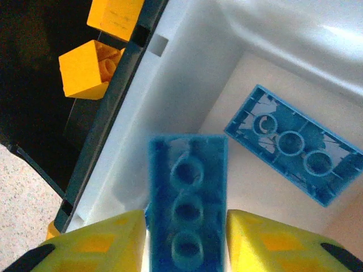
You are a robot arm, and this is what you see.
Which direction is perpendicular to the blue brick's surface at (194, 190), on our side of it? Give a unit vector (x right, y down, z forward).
(0.00, 0.03, -1.00)
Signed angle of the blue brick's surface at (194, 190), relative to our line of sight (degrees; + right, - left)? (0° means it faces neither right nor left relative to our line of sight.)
4
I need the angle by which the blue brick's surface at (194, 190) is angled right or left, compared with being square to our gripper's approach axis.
1 degree right
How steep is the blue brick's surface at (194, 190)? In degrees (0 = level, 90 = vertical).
26 degrees
